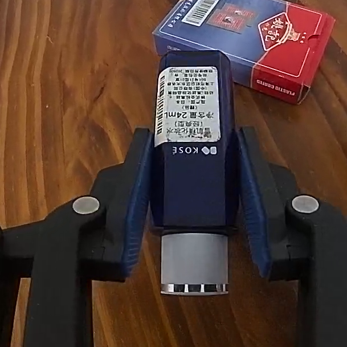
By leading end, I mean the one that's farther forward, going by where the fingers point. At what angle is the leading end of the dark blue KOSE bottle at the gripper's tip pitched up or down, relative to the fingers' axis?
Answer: Up by 41°.
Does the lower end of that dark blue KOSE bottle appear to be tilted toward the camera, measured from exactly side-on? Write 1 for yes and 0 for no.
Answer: 1
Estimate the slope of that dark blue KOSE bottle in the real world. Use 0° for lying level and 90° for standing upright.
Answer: 11°.
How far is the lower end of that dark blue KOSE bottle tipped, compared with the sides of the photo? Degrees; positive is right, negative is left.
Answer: 1
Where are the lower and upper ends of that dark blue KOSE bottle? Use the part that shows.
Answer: [196, 294] and [193, 51]
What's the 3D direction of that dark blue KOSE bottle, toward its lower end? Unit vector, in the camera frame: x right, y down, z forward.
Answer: (-0.01, 0.97, -0.23)
